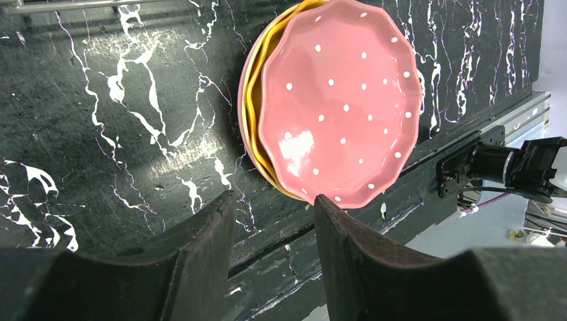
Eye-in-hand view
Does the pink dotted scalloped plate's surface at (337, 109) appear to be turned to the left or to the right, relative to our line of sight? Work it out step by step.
Normal (right, down, forward): (0.48, 0.16, -0.86)
Result: To the right
